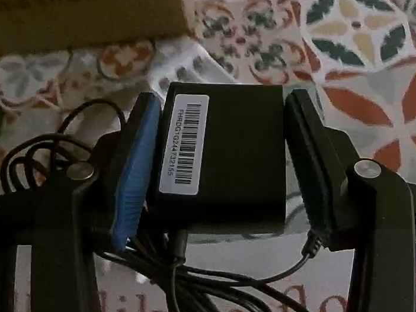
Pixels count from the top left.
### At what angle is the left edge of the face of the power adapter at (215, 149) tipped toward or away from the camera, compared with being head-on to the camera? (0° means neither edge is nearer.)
5 deg away

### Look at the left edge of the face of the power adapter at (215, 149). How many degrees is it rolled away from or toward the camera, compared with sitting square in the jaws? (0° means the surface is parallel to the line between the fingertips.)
3 deg away

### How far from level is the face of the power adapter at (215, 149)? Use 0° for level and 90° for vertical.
6 deg

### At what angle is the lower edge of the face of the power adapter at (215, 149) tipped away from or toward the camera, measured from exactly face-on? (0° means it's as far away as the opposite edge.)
32 deg toward

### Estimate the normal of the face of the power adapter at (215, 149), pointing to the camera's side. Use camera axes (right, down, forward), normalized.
x=-0.08, y=-0.51, z=-0.85

